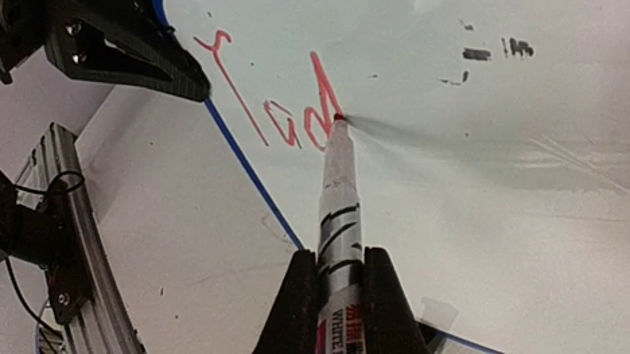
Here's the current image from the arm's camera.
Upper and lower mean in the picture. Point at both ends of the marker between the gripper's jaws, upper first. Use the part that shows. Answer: (339, 115) and (340, 353)
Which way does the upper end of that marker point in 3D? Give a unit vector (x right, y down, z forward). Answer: (0.04, -0.66, 0.75)
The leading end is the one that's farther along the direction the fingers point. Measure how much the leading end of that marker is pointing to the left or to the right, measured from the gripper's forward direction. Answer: 0°.
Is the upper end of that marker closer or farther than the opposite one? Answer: Farther.
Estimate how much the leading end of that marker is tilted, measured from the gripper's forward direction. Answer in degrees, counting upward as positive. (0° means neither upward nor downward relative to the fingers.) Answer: -3
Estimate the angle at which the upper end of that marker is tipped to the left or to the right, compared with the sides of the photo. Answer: 0°.
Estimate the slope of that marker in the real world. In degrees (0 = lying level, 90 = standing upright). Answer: 24°.
